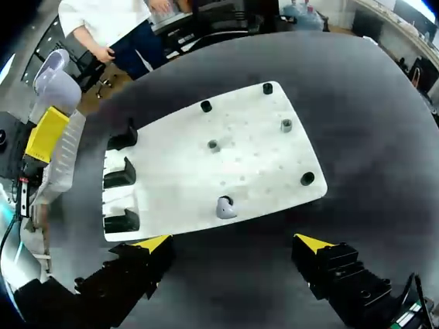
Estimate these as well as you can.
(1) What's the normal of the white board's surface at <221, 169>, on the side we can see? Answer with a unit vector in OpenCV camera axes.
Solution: (-0.27, -0.34, -0.90)
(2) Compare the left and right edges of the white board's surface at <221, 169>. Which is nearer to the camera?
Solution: right
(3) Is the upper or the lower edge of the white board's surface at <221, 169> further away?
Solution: upper
